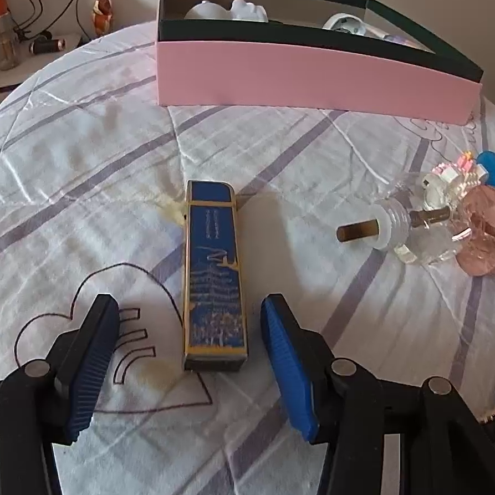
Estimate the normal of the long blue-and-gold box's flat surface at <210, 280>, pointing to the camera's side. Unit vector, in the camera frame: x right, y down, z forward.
(0.16, -0.62, -0.77)
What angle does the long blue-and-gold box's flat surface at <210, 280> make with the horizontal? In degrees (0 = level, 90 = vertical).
1°
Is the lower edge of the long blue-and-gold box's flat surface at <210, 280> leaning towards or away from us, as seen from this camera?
towards
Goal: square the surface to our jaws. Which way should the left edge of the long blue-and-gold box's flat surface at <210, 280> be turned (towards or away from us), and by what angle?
turn it 1° away from us
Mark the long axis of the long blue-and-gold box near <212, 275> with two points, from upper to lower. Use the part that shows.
<209, 179> and <214, 370>
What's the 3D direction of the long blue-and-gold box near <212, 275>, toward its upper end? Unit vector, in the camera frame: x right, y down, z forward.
(-0.09, -0.78, 0.61)
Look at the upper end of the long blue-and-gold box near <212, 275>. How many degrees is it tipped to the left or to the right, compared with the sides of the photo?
2° left
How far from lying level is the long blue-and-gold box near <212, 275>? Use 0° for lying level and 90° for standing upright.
1°
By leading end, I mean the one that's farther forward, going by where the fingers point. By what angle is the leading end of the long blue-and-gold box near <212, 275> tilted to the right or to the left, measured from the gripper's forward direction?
2° right
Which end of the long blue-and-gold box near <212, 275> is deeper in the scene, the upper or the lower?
upper
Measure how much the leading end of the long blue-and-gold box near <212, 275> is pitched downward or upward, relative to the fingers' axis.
31° up
